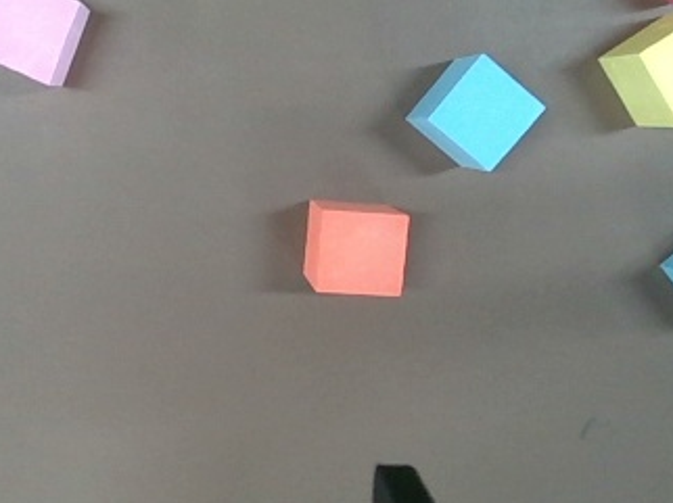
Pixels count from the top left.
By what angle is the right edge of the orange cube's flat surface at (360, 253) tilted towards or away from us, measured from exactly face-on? away from us by 12°
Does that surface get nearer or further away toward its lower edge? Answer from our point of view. further away
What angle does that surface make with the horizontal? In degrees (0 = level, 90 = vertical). 1°
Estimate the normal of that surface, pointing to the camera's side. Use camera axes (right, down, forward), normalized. x=0.18, y=0.16, z=-0.97
